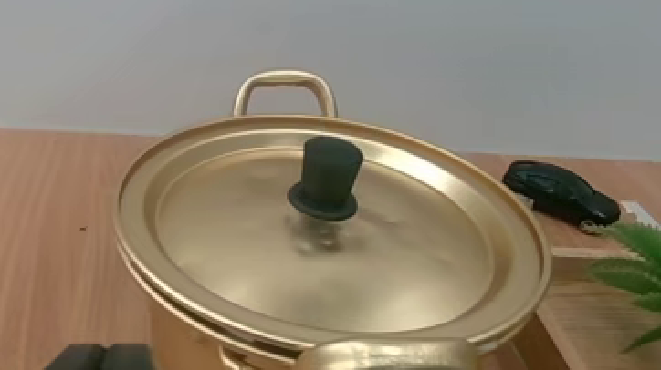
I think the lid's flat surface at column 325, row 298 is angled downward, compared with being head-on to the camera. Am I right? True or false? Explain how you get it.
Normal (right, down, forward): x=0.15, y=-0.87, z=-0.46
Result: False.
